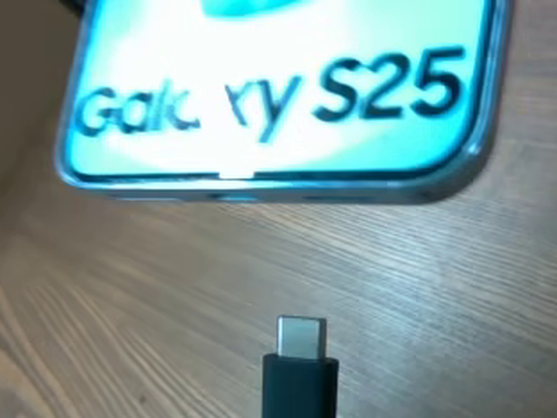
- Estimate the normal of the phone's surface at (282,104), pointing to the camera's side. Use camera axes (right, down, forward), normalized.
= (-0.45, -0.35, -0.82)
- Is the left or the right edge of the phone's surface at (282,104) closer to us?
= right
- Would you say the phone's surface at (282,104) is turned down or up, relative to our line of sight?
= up
